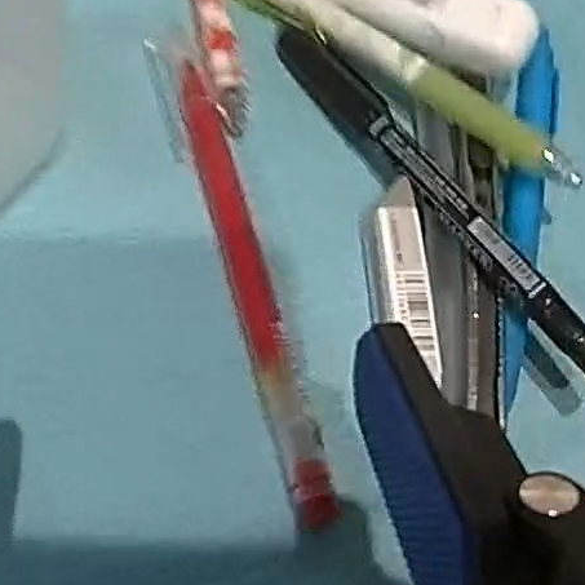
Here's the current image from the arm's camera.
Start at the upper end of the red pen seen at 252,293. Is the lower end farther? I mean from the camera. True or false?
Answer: False
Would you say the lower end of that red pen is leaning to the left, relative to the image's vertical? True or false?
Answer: False
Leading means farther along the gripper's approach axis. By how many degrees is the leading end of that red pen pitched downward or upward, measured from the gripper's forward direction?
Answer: 39° upward
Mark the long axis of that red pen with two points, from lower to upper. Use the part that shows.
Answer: 321,528 and 182,57
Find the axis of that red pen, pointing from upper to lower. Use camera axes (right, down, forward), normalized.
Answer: x=0.28, y=0.89, z=-0.37
